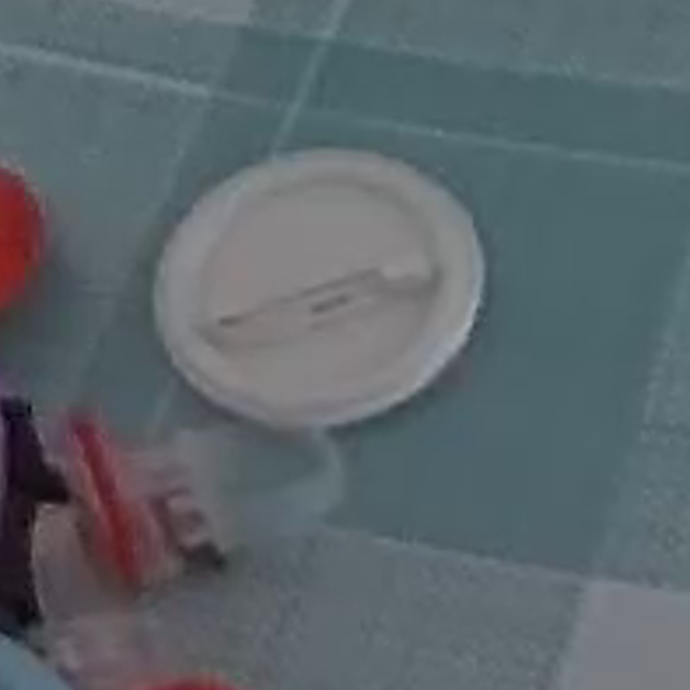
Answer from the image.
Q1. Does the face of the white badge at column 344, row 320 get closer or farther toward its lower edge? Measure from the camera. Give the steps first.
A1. Normal (right, down, forward): (-0.24, -0.48, -0.84)
Result: Closer.

